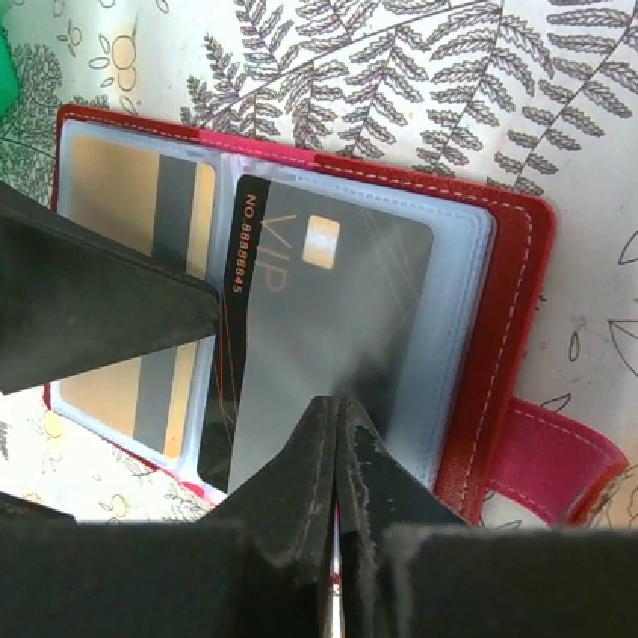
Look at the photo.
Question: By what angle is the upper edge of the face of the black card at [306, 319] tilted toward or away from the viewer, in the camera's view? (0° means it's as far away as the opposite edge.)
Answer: Toward the viewer by 8 degrees

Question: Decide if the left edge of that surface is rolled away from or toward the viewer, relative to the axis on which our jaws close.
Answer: Away from the viewer

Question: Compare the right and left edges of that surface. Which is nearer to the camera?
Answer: The right edge

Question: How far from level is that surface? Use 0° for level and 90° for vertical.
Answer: 2 degrees

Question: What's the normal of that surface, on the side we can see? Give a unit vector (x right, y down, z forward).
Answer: (-0.57, 0.11, -0.82)

